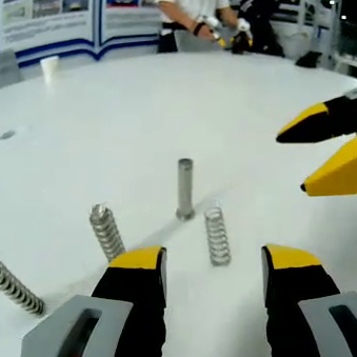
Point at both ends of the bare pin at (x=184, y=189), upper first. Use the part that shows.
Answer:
(x=185, y=158) and (x=184, y=220)
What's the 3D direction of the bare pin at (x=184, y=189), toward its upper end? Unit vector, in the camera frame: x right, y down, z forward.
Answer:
[-0.01, -0.77, -0.63]
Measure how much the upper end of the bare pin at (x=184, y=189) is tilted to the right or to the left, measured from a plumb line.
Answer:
0 degrees
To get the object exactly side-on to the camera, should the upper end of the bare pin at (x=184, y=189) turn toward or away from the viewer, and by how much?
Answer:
turn it 43 degrees away from the viewer
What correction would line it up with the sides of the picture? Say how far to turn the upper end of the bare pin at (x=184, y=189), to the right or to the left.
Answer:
0 degrees
